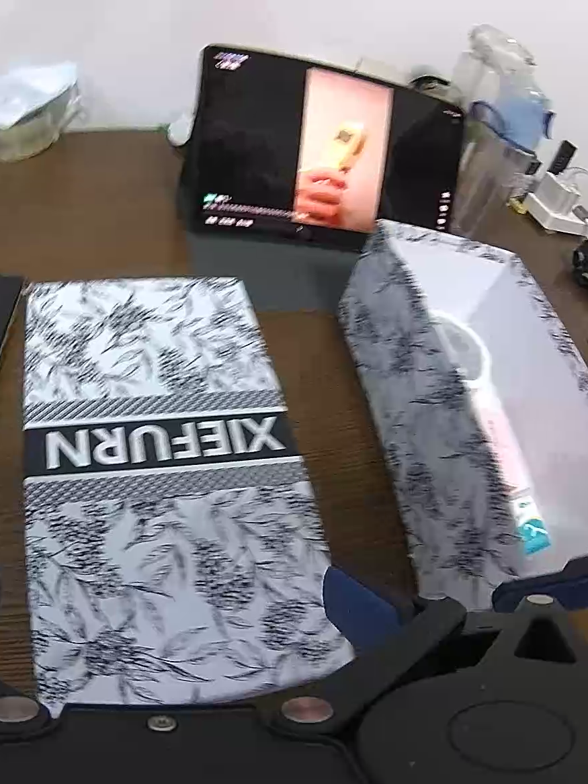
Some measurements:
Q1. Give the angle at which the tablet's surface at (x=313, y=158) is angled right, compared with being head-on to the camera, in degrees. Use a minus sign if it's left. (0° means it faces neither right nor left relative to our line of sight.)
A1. 21

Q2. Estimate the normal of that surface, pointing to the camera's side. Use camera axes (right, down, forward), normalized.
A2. x=0.30, y=0.51, z=-0.81

